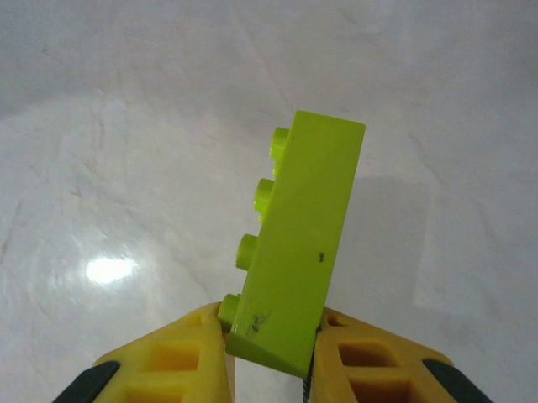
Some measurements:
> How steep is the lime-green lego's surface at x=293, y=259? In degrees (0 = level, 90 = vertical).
1 deg.
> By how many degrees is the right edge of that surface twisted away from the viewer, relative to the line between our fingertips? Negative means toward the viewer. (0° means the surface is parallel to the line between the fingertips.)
-3
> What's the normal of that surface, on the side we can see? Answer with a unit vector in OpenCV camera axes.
[-0.06, -0.21, -0.98]
